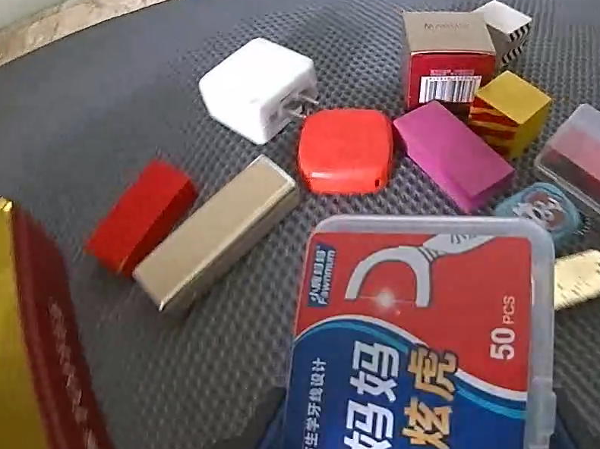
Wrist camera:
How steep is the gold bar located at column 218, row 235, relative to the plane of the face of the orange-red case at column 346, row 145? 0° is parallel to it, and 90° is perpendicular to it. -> 4°.
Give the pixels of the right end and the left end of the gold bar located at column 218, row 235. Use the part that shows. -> column 288, row 171 and column 151, row 302
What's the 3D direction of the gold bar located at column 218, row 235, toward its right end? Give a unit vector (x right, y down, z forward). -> (0.70, -0.66, 0.26)
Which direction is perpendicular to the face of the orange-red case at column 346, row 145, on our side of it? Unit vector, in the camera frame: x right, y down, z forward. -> (-0.14, -0.41, -0.90)
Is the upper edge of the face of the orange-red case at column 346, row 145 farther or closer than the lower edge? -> Farther.
